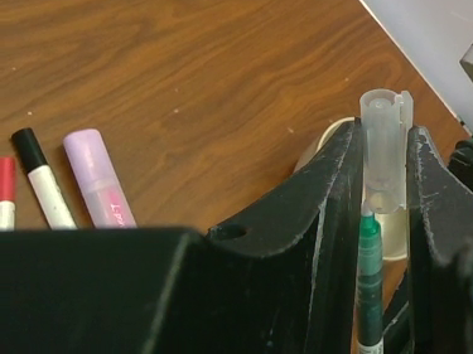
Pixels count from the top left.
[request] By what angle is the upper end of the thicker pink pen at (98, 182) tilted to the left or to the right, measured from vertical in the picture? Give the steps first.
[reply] Ends: upper (78, 130); lower (117, 234)
Result: to the left by 20 degrees
